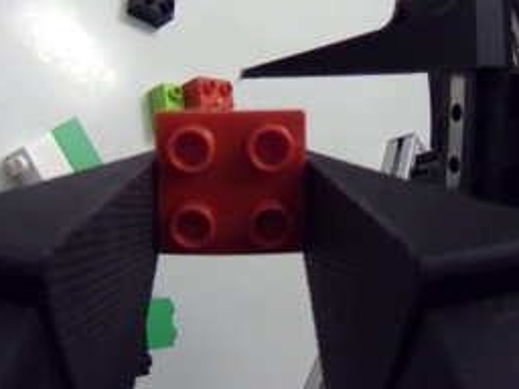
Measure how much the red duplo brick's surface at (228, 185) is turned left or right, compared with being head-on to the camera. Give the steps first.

Normal (right, down, forward): [0.12, 0.18, -0.98]
Result: right by 3 degrees

